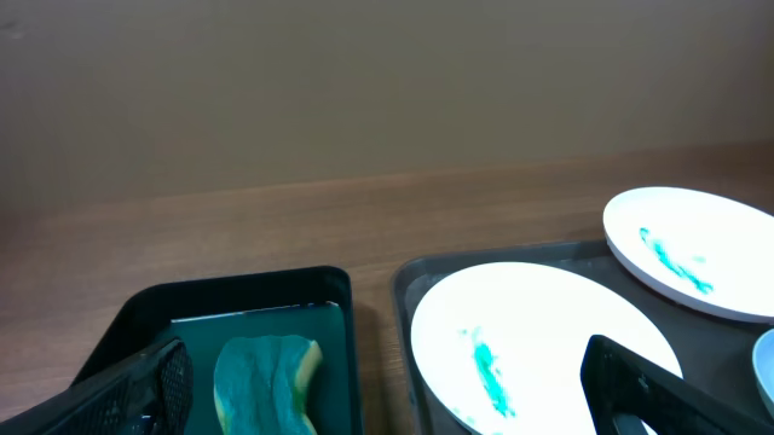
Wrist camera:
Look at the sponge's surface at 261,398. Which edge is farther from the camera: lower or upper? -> upper
